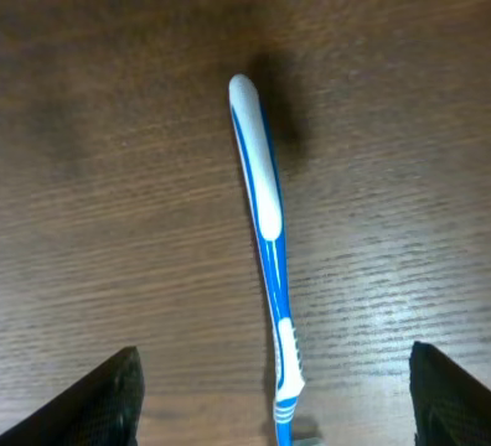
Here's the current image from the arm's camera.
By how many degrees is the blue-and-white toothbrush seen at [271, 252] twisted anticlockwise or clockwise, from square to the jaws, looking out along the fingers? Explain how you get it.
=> Ends: upper [245, 73]; lower [300, 443]
Axis, lower to upper (right, down, forward): [-0.16, -0.90, -0.40]
Fingers: [0.05, -0.42, 0.91]
Result: 8 degrees anticlockwise.
